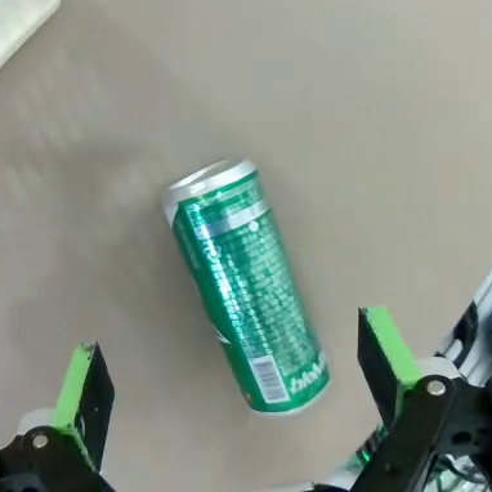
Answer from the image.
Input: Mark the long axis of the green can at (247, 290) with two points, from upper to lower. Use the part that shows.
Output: (198, 169) and (296, 411)
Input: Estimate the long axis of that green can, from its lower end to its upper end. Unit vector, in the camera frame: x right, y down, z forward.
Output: x=-0.35, y=-0.88, z=-0.31
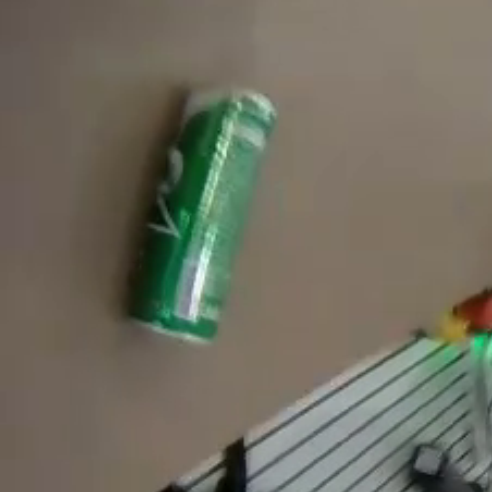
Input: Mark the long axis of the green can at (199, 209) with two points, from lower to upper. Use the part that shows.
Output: (171, 334) and (235, 86)
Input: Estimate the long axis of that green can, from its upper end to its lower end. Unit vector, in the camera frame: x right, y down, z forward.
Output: x=-0.24, y=0.97, z=-0.09
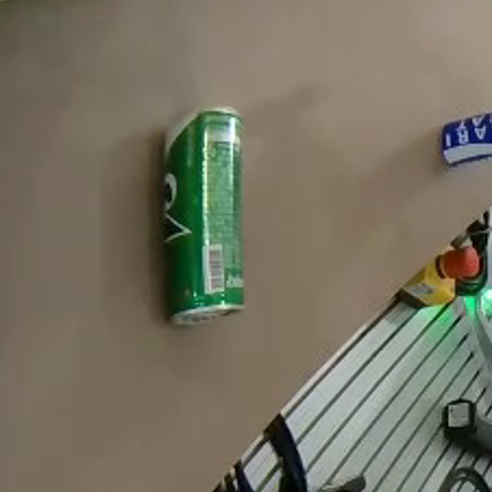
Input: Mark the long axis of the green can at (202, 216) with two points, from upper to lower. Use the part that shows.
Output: (208, 111) and (202, 321)
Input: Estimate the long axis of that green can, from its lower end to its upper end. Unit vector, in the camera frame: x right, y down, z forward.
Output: x=-0.04, y=-0.98, z=0.20
